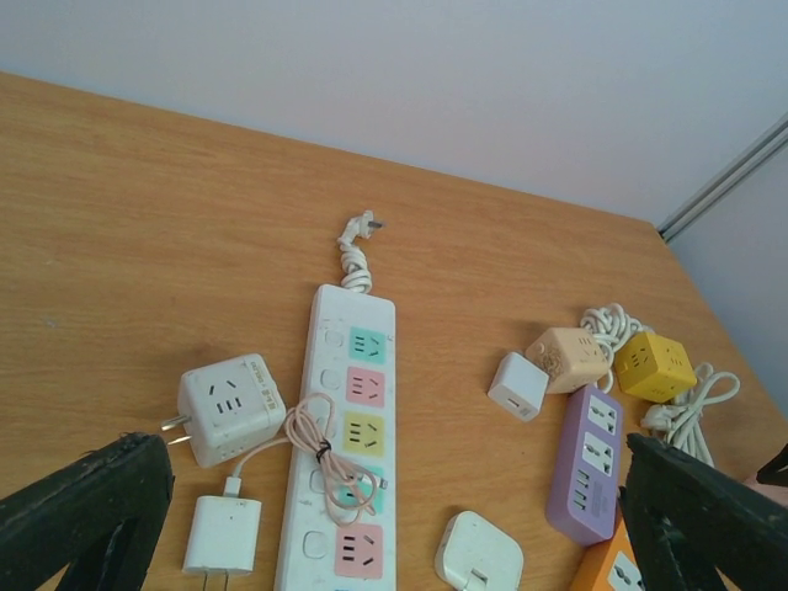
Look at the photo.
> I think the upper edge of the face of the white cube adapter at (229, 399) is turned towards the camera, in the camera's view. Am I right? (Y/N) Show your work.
Normal (right, down, forward): [0.38, -0.58, -0.72]
Result: N
